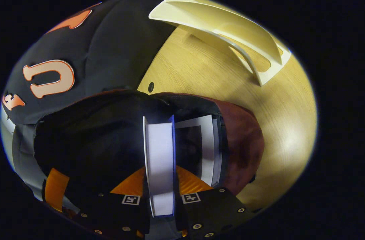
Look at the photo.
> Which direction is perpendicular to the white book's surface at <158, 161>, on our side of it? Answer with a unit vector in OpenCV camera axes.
[0.22, -0.18, -0.96]
